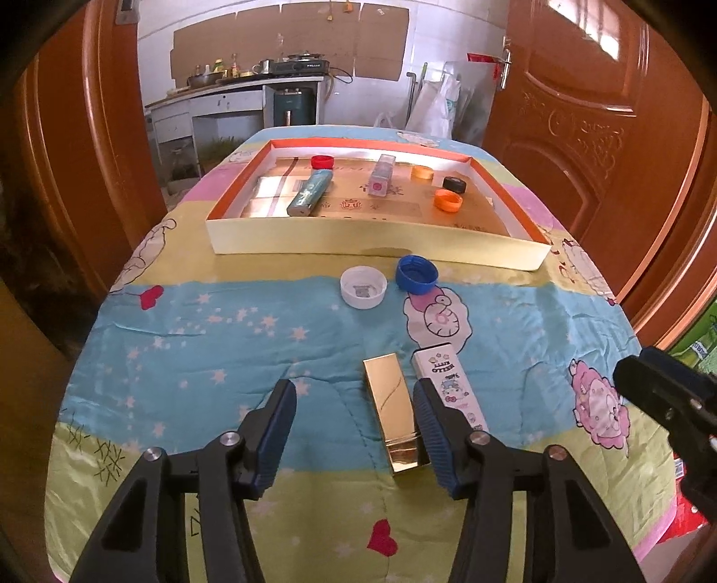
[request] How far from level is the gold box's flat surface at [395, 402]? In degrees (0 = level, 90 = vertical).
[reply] 6°
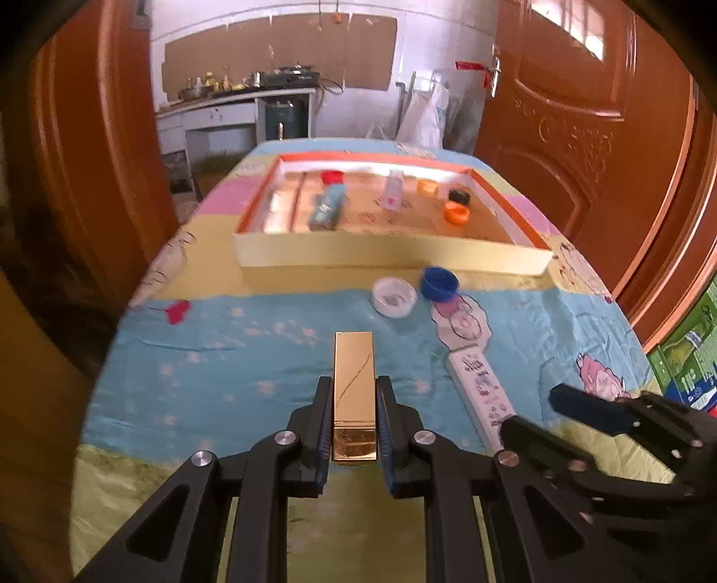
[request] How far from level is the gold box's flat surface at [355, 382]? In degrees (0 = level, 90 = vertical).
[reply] 3°
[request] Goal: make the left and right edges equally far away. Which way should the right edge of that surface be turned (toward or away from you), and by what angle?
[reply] Turn it toward me by 3°
